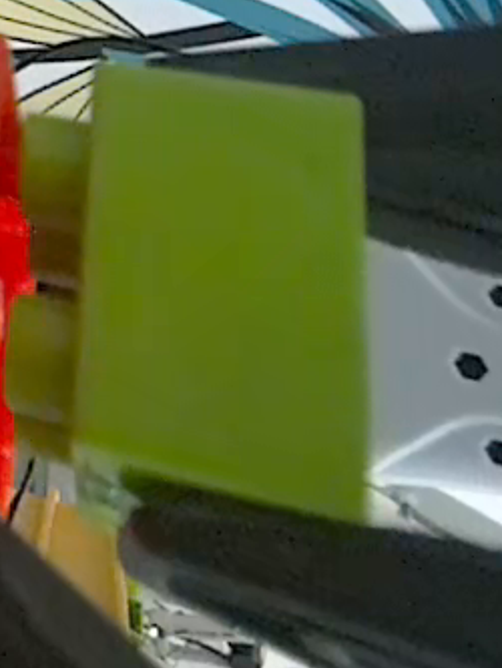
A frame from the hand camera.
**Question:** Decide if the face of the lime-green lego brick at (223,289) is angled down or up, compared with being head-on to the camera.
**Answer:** up

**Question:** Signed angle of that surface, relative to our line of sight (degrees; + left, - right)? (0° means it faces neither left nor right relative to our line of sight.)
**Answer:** -14

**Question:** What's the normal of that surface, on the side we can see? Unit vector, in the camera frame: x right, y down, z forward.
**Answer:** x=0.25, y=-0.16, z=-0.95

